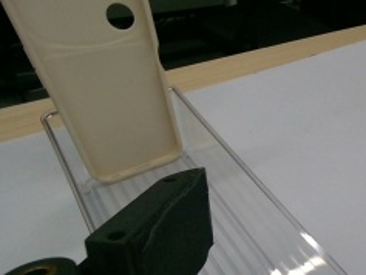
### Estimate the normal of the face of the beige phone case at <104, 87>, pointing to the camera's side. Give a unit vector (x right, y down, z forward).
x=0.36, y=0.44, z=-0.82

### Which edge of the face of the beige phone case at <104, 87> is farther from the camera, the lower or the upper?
Lower

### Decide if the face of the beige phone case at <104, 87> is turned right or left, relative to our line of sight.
Right

